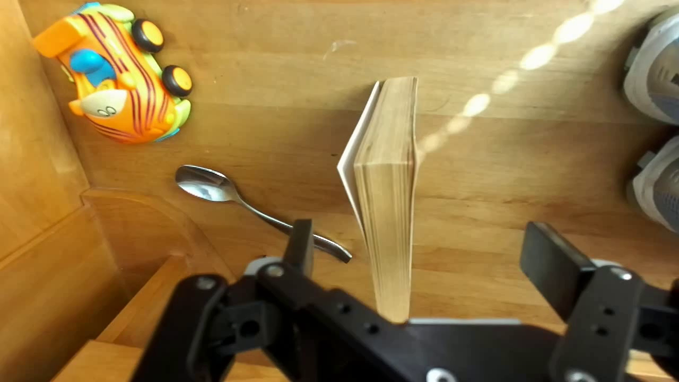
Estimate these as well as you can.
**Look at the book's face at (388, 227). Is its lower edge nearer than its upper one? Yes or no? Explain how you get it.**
Normal (right, down, forward): x=-0.17, y=0.48, z=-0.86
Result: no

